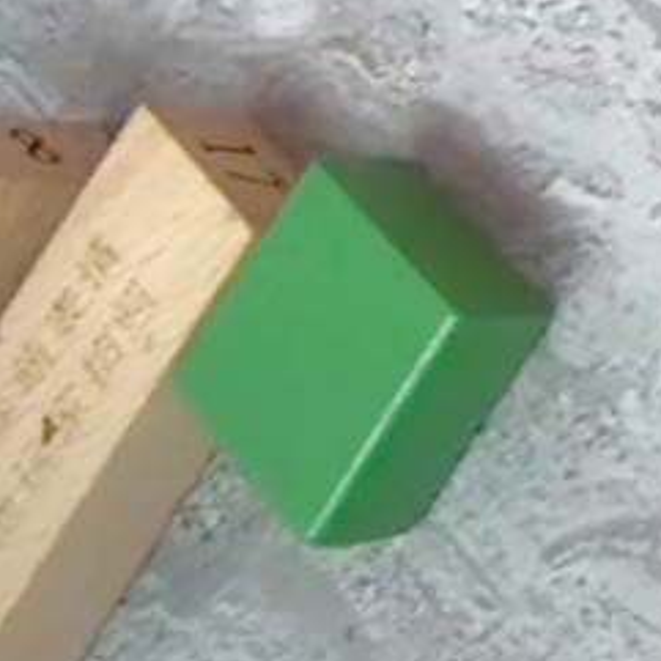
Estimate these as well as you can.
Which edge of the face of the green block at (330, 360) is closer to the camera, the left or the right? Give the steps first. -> Normal (right, down, forward): (-0.73, -0.03, -0.68)
Result: right
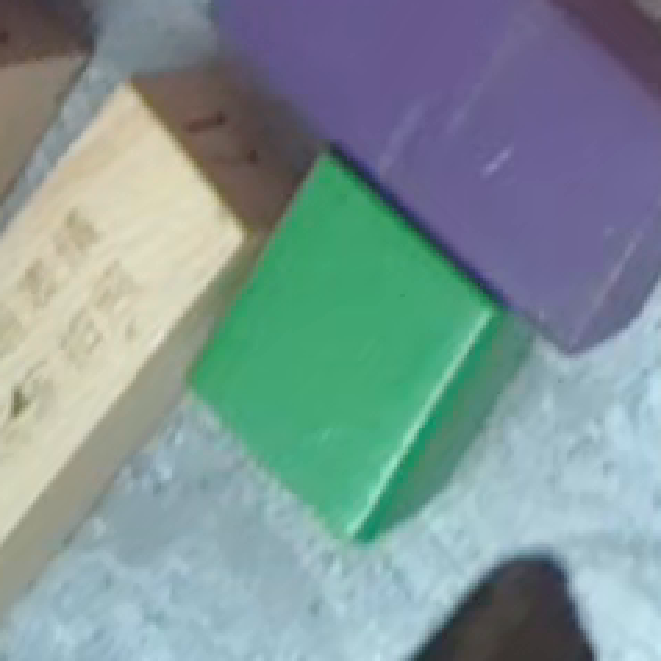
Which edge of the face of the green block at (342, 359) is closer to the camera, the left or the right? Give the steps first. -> Normal (right, down, forward): (-0.56, 0.17, -0.81)
Result: right
